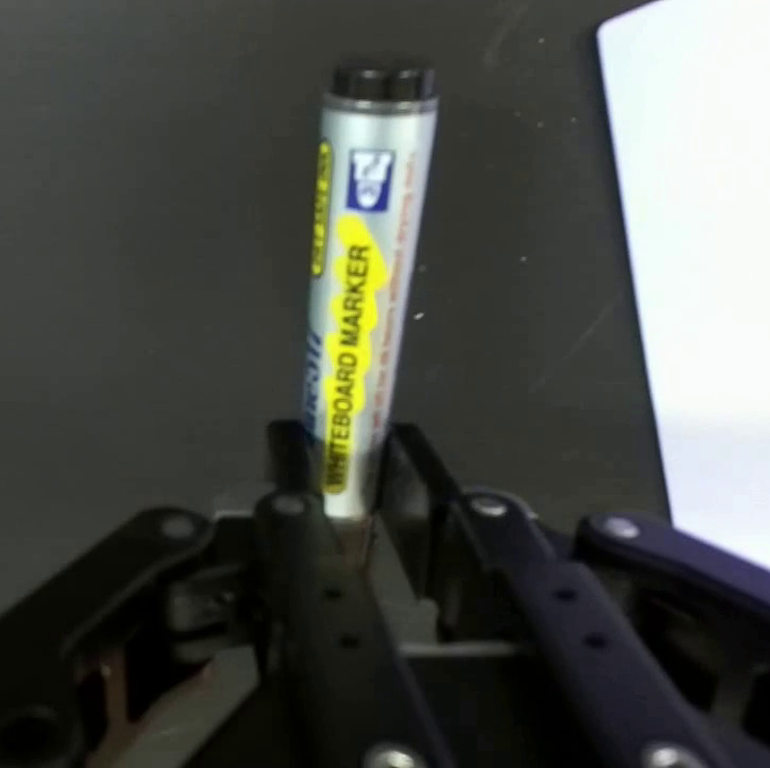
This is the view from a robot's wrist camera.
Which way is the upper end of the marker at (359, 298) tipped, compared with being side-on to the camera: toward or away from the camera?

toward

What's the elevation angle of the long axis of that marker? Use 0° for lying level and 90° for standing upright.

1 degree

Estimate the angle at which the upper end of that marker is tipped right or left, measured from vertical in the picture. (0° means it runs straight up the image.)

6 degrees right

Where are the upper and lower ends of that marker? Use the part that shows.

(386, 60) and (335, 519)

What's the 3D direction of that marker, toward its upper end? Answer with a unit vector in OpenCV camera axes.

(0.11, -0.85, -0.51)

